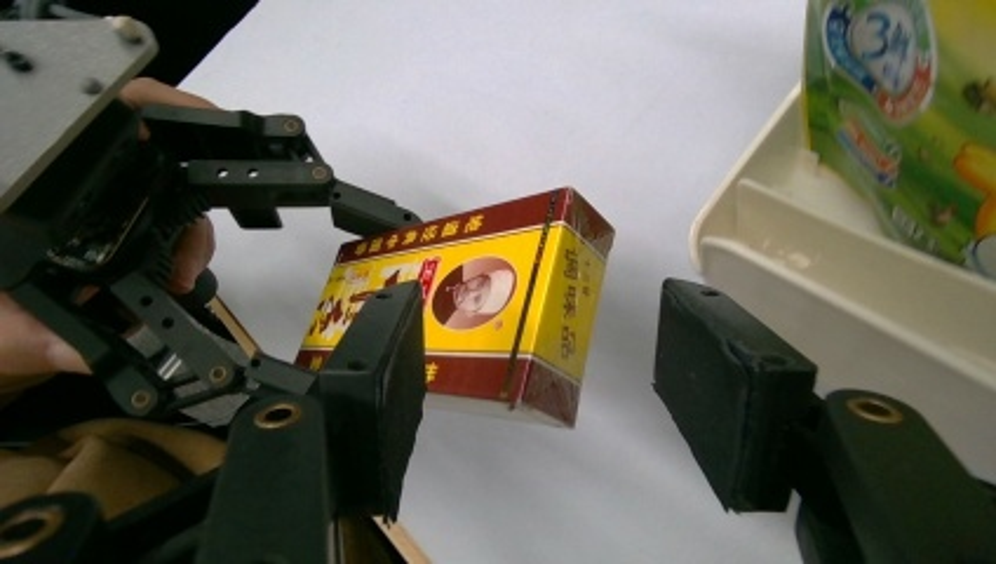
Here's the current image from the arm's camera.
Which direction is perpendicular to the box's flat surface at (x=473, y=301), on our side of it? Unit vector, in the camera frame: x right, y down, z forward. (-0.65, -0.40, -0.65)
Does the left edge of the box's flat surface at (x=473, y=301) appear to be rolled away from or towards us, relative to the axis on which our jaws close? Away
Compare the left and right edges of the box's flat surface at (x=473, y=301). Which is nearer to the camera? Right
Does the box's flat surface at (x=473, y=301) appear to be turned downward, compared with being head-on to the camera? Nope
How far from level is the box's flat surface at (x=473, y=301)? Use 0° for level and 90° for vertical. 19 deg
